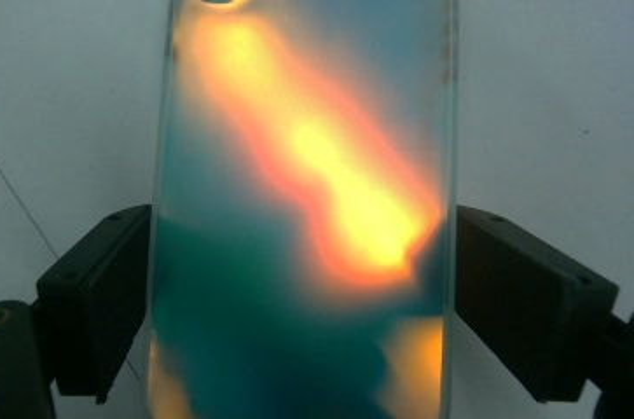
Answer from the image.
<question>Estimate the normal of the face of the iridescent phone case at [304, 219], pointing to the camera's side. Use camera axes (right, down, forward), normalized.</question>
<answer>x=0.14, y=-0.08, z=-0.99</answer>
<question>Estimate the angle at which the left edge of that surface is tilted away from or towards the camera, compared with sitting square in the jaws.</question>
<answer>Away by 1°</answer>
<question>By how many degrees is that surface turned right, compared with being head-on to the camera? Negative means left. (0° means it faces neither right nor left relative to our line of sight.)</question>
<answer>6</answer>
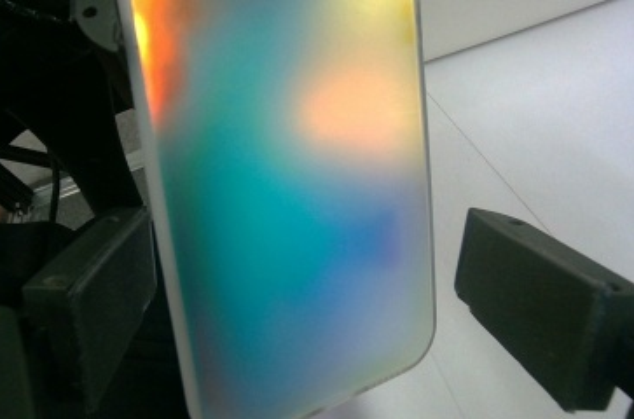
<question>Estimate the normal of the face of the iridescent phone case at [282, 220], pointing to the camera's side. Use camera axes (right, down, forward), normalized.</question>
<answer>x=0.39, y=0.10, z=-0.92</answer>
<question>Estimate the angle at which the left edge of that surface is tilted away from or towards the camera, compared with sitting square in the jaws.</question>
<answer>Towards by 15°</answer>
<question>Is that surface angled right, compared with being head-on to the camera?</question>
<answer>Yes</answer>
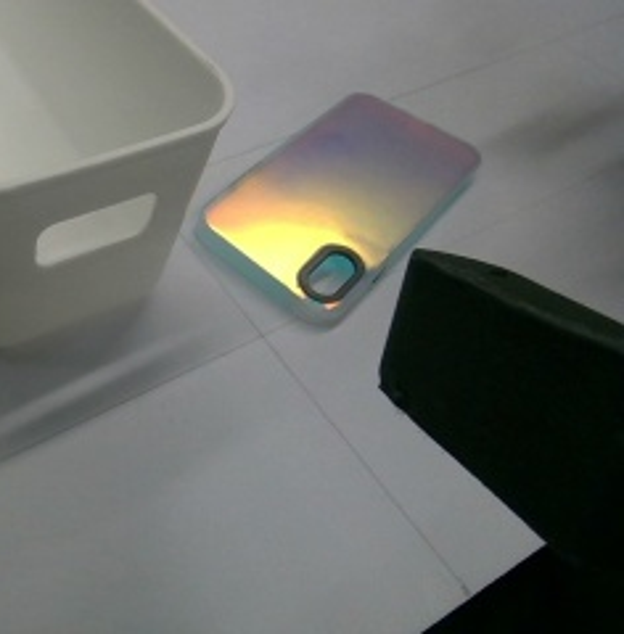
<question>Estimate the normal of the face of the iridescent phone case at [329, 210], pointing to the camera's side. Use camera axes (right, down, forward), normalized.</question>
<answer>x=0.35, y=-0.58, z=-0.74</answer>
